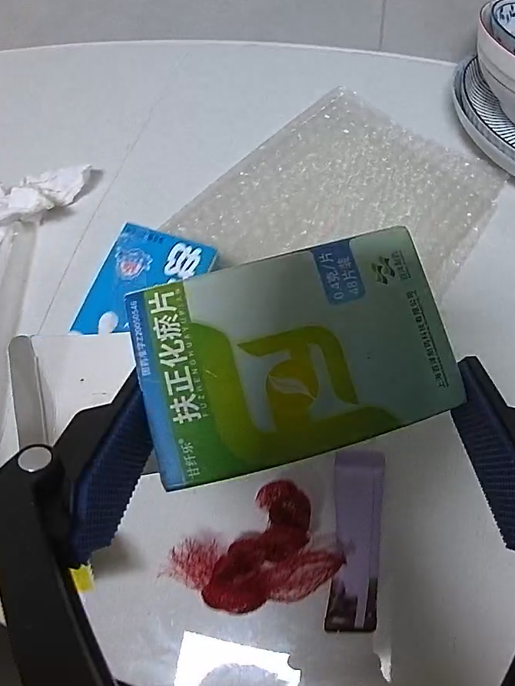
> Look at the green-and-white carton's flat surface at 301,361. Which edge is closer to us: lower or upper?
lower
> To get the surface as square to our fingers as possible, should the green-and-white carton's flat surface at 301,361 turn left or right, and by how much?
turn it left by 6°
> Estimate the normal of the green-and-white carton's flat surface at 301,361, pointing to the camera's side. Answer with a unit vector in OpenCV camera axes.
[-0.03, -0.21, -0.98]
